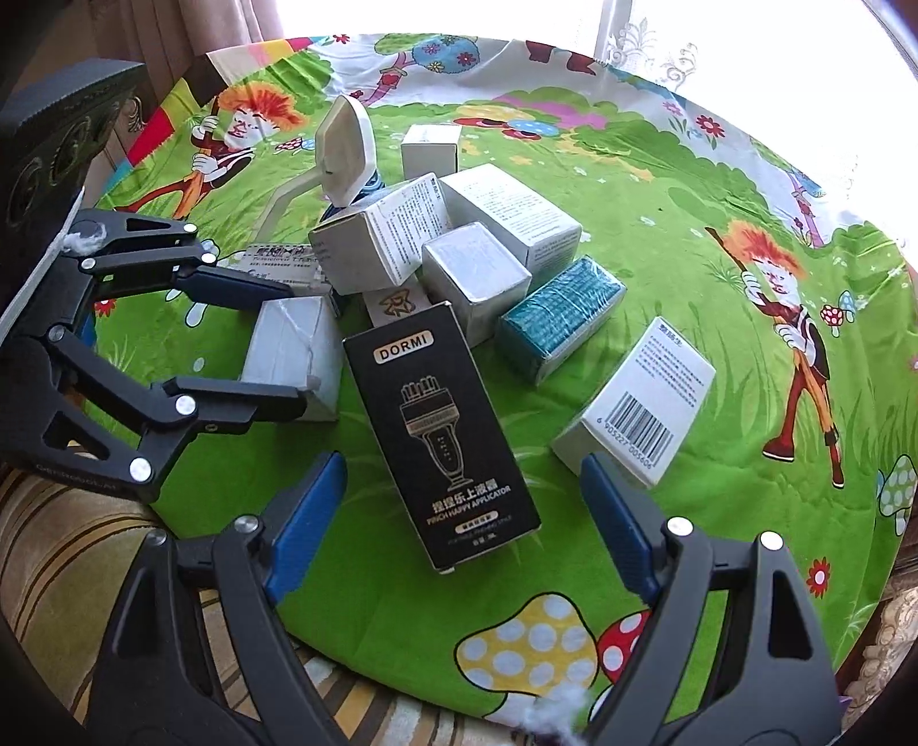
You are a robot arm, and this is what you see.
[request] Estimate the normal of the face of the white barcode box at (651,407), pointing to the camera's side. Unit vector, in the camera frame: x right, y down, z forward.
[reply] [0.03, -0.41, -0.91]
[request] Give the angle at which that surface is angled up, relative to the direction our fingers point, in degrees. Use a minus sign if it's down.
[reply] 42
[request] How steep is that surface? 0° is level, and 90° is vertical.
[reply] 2°
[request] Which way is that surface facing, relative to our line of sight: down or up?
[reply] Up
